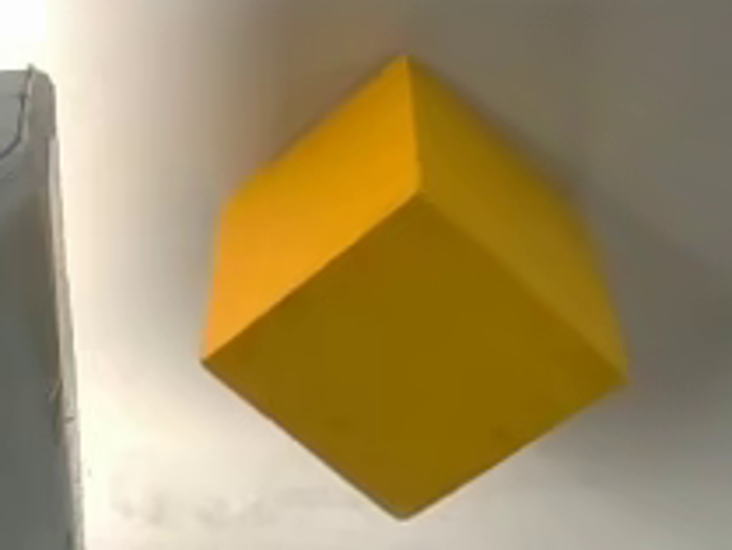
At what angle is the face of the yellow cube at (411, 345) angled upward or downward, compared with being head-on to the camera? Downward by 37 degrees.
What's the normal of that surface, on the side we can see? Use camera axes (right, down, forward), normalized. x=0.03, y=0.55, z=-0.83
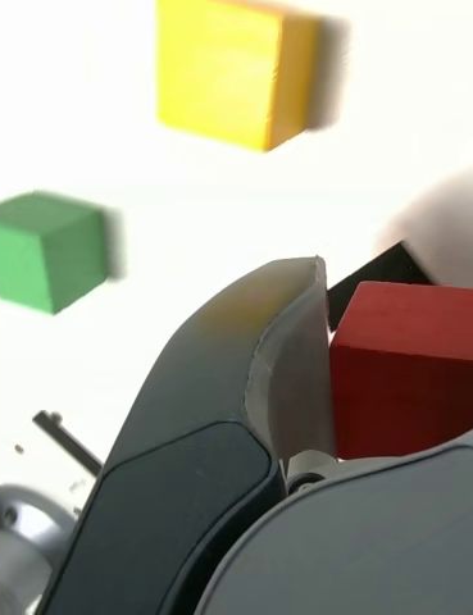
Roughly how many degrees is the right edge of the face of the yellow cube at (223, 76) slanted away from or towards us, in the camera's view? Towards us by 26 degrees.
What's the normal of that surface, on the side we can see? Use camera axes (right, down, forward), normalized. x=-0.41, y=0.47, z=-0.78
